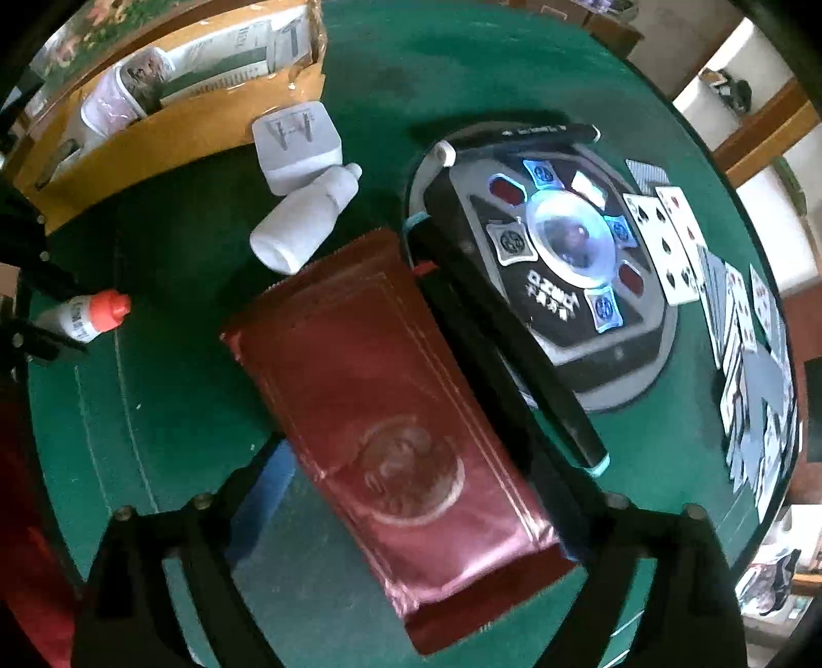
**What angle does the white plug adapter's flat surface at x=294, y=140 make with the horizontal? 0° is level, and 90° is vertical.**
1°

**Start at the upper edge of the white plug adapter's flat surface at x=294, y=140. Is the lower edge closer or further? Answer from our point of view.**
closer

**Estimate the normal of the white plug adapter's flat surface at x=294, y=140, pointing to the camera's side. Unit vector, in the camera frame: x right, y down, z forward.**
x=0.10, y=-0.21, z=-0.97

